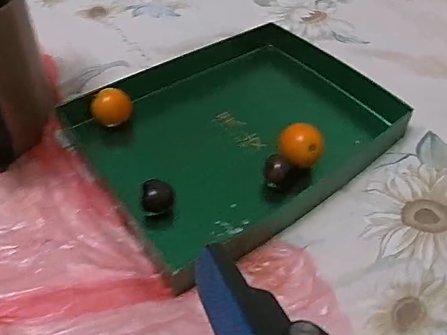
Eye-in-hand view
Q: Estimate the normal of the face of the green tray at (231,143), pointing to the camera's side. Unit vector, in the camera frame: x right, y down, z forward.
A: [0.06, -0.69, -0.72]
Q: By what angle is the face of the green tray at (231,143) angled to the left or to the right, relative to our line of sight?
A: 6 deg right
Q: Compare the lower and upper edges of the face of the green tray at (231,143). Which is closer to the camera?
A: lower
